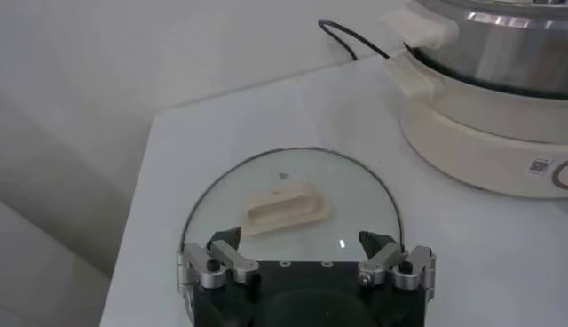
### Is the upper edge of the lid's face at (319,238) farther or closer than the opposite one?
farther

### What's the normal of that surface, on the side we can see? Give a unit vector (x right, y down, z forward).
(-0.18, -0.68, -0.71)

